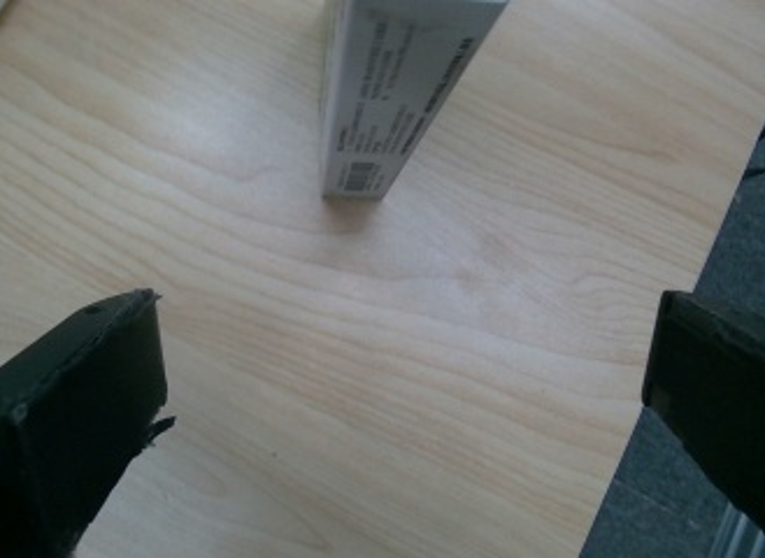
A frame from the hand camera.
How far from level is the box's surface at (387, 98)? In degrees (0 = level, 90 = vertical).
89 deg.

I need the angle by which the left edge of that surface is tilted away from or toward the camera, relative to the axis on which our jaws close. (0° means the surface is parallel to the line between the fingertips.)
Away by 2 deg.

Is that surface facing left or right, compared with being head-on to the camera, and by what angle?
Left by 2 deg.

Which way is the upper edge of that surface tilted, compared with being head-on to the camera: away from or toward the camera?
Toward.

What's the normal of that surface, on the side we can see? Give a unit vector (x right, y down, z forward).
[-0.03, 0.99, -0.12]

